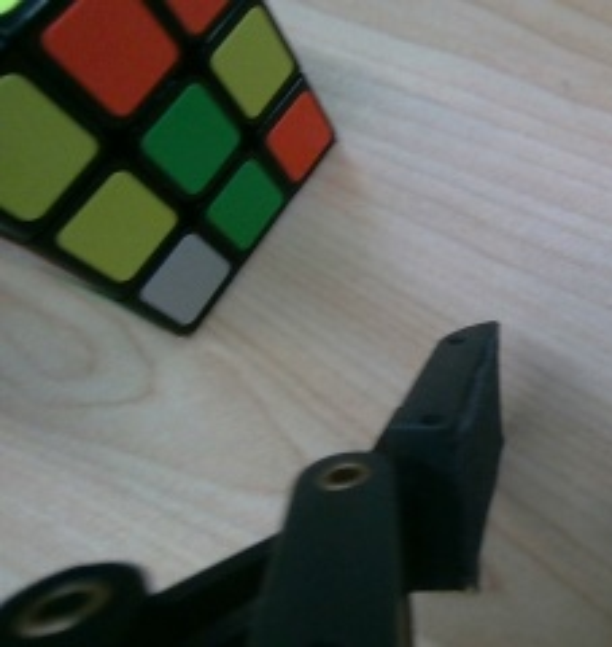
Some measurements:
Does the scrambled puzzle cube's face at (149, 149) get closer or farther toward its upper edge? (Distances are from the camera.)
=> Closer.
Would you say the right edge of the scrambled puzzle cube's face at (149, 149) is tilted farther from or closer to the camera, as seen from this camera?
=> Farther.
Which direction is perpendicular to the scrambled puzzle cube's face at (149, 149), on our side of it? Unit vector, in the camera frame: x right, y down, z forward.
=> [0.72, 0.37, -0.58]
